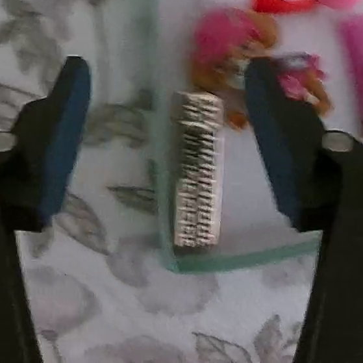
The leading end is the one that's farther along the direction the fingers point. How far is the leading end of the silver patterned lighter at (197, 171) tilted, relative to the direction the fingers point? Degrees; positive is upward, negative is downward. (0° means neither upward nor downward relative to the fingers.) 54
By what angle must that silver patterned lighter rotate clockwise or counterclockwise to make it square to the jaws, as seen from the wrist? turn it CCW by 2°
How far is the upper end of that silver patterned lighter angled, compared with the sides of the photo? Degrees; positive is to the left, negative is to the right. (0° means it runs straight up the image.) -2
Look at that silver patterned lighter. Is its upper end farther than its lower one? nope
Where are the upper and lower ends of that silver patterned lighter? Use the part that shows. (199, 91) and (194, 250)
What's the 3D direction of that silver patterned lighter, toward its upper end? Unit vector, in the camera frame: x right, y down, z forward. (0.03, -0.98, -0.18)
